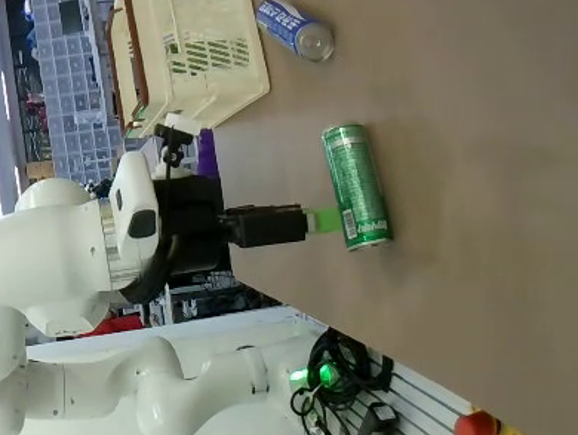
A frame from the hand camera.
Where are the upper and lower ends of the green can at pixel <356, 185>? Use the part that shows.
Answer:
<342, 125> and <368, 246>
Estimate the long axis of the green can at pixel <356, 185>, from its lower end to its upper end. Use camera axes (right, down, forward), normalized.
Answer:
[-0.16, -0.97, 0.19]
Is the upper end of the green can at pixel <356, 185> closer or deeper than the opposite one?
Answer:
deeper
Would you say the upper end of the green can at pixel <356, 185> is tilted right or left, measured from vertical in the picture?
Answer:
left
